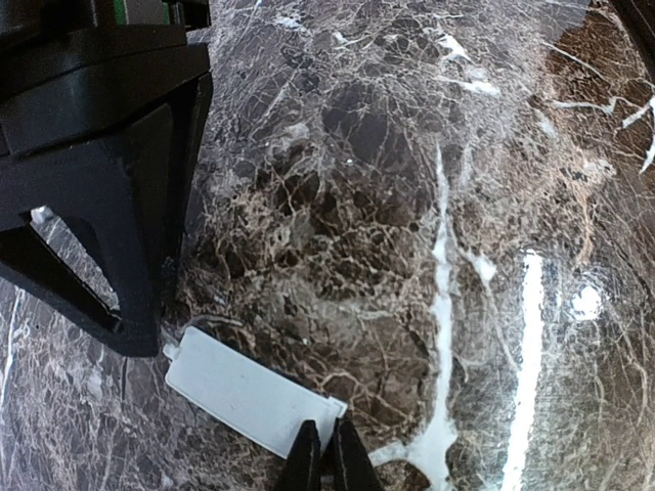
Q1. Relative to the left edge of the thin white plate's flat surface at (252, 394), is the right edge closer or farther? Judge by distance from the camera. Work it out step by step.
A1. Normal (right, down, forward): x=-0.19, y=-0.33, z=-0.92
Result: Closer

